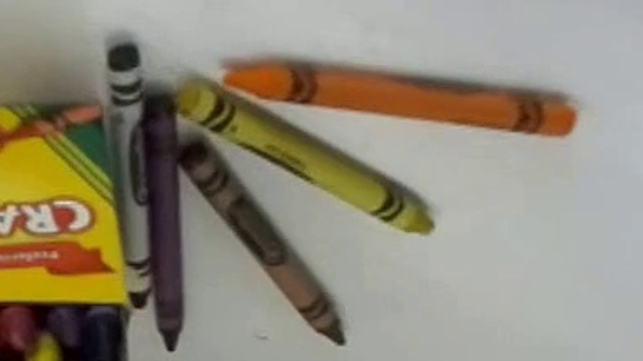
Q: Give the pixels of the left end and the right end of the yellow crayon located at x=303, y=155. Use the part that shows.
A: x=178, y=89 and x=434, y=225
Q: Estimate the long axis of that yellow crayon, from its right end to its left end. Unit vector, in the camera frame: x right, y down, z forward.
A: x=-0.73, y=-0.44, z=-0.52
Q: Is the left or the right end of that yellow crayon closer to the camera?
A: Left.
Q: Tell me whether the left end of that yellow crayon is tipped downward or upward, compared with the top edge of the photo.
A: Up.
